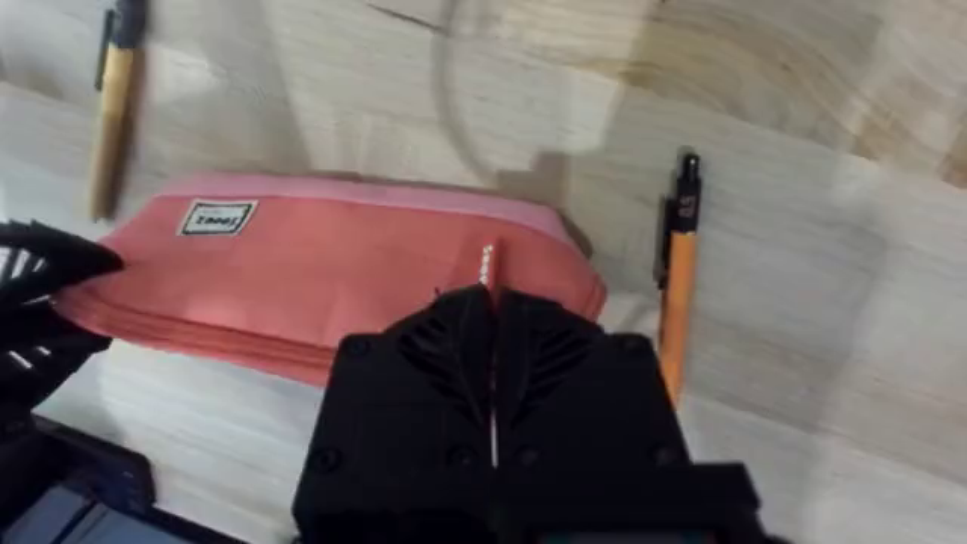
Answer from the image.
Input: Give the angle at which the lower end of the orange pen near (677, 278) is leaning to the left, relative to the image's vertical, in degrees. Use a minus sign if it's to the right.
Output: 4
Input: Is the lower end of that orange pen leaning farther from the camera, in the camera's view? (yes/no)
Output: yes
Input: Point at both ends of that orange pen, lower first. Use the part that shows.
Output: (668, 403) and (685, 153)
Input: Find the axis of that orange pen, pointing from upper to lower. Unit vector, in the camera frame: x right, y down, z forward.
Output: [0.11, 0.86, 0.49]
